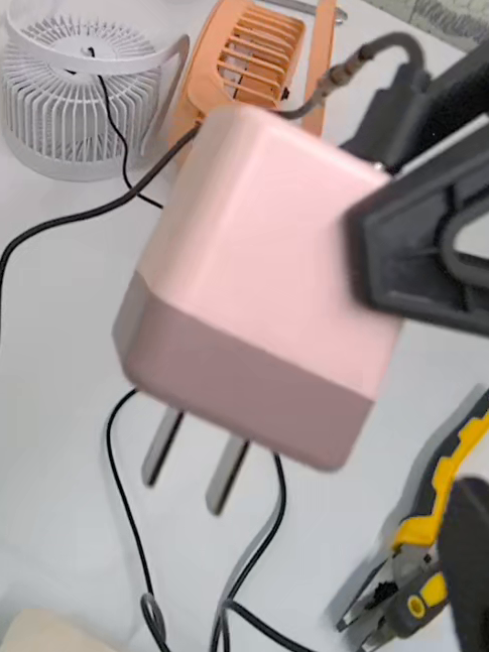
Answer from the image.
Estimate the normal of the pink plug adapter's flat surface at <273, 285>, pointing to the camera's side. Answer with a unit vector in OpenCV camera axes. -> (0.25, 0.26, -0.93)
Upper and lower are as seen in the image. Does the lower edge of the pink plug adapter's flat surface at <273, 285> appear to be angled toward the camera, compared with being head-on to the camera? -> No
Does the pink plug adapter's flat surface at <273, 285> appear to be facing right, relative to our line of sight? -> Yes
